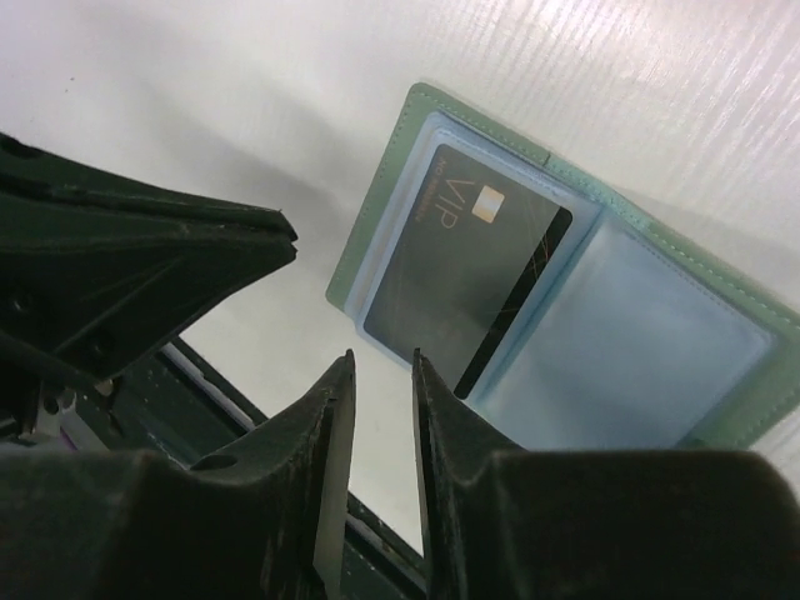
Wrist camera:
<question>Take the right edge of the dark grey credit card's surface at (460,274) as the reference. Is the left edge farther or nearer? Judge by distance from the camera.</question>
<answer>Farther</answer>
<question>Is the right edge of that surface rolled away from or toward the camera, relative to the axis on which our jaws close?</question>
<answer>Toward</answer>
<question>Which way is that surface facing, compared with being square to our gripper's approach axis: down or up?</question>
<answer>Up</answer>
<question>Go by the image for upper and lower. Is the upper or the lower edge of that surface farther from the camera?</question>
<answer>The lower edge</answer>
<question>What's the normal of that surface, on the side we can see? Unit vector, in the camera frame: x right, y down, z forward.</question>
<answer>(-0.52, 0.25, -0.82)</answer>
